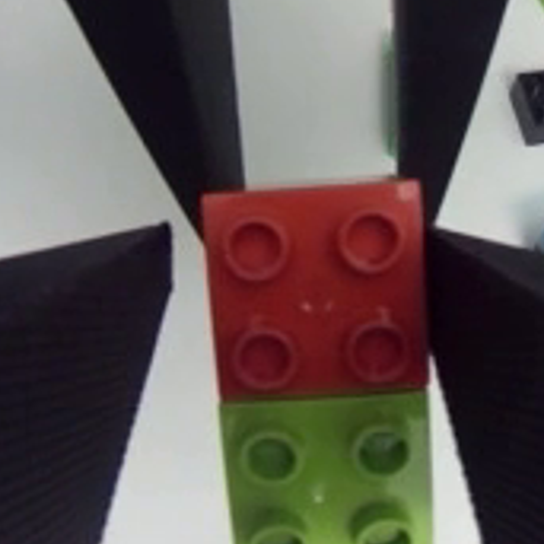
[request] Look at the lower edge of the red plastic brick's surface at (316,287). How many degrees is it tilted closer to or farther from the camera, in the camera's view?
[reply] farther from the camera by 7 degrees
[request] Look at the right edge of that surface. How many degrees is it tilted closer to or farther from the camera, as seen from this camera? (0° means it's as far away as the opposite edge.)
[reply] 0 degrees
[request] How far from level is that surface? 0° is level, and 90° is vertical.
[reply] 26 degrees
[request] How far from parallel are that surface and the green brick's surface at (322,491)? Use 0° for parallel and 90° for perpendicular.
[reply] 3 degrees
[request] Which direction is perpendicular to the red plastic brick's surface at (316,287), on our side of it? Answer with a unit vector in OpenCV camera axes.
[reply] x=-0.07, y=0.10, z=-0.99
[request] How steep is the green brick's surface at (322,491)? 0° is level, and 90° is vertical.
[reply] 24 degrees
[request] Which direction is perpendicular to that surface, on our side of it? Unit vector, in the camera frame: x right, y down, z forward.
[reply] x=-0.04, y=0.07, z=-1.00
